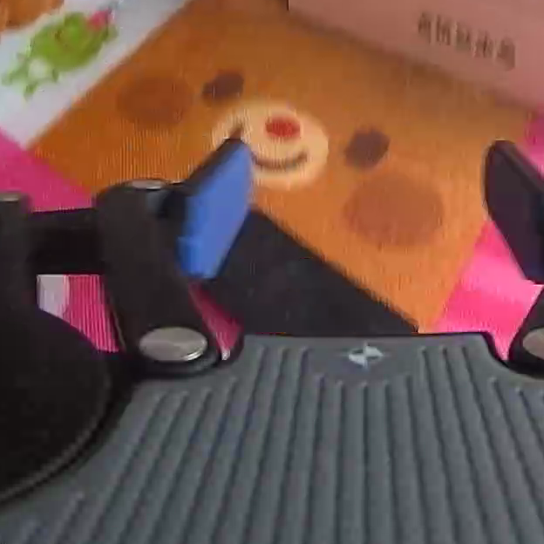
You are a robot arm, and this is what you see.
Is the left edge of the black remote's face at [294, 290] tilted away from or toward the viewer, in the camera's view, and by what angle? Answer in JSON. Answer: {"direction": "away", "degrees": 4}
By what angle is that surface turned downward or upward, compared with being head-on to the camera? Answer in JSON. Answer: {"direction": "up", "degrees": 28}
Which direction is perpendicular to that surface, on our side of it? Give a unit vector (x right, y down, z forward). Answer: [-0.09, -0.49, -0.87]
